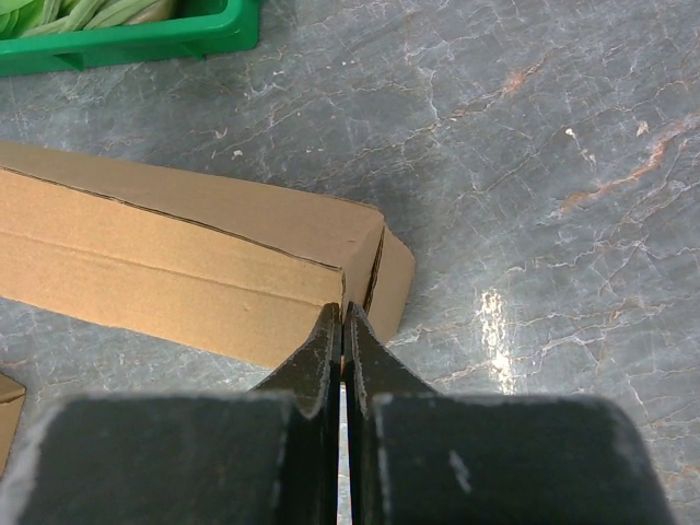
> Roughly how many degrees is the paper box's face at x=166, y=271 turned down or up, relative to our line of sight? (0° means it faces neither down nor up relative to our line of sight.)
15 deg down
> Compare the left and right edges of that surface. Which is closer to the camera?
the right edge
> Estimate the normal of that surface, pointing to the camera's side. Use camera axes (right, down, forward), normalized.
[-0.22, 0.19, -0.96]
